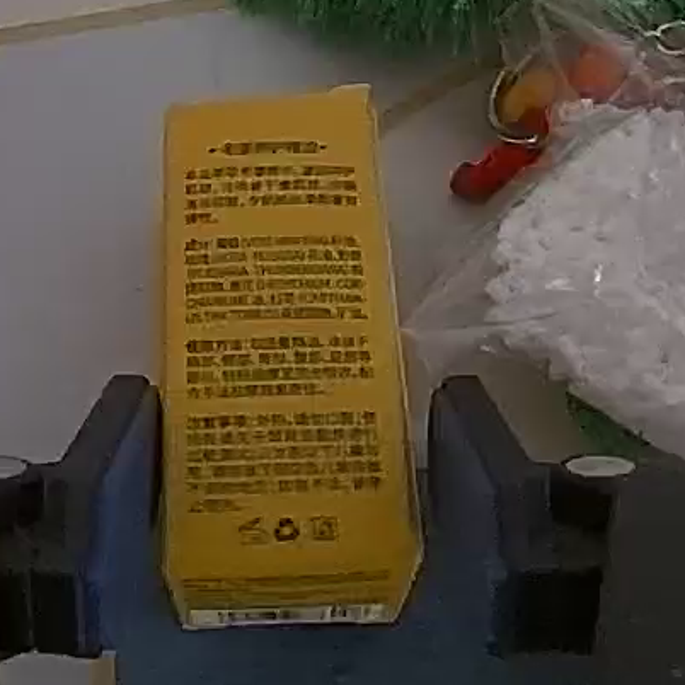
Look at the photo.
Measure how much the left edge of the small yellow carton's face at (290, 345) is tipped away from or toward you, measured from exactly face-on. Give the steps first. Normal (right, down, forward): (0.00, -0.45, -0.89)
Result: away from me by 2°
